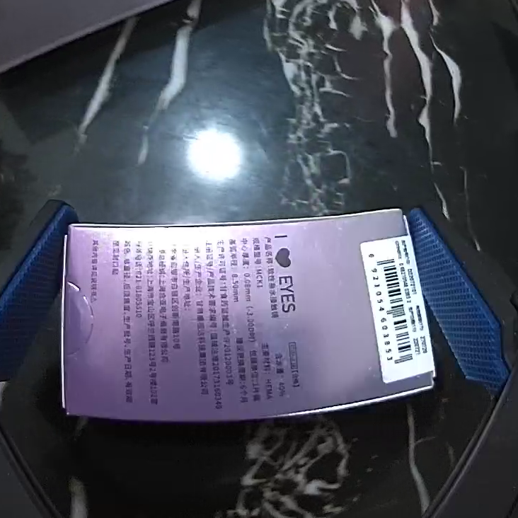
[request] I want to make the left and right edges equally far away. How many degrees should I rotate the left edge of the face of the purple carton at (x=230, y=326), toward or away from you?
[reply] turn it 1 deg away from me
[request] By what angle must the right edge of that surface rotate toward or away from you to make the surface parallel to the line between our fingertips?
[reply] turn it 2 deg toward me
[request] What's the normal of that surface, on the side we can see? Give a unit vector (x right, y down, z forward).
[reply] (0.07, -0.23, -0.97)
